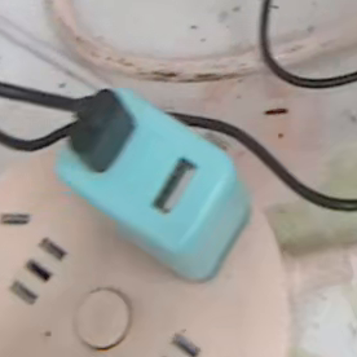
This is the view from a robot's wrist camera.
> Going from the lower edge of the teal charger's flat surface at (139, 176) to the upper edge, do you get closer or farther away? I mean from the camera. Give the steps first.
Normal (right, down, forward): x=-0.14, y=-0.25, z=-0.96
Result: Farther away.
